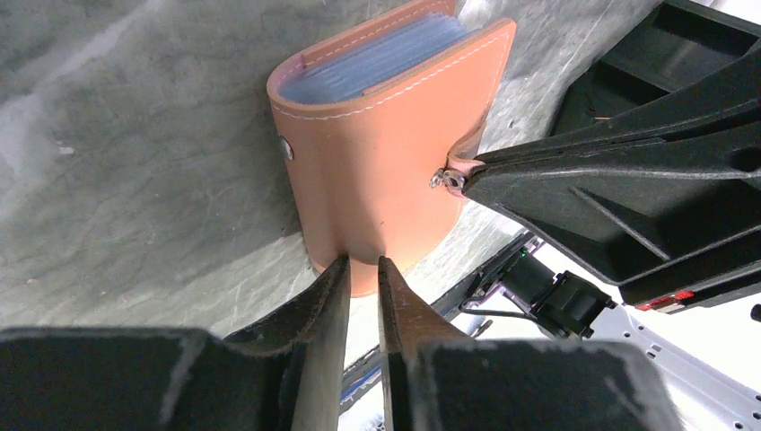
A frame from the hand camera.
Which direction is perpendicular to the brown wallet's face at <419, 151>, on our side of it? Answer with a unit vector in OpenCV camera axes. x=0.64, y=0.61, z=-0.47
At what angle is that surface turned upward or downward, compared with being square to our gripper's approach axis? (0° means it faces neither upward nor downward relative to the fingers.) 1 degree downward
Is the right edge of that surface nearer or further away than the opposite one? further away
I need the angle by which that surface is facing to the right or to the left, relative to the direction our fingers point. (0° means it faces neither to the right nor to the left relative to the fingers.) 40 degrees to the right
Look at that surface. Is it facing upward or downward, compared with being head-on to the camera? downward
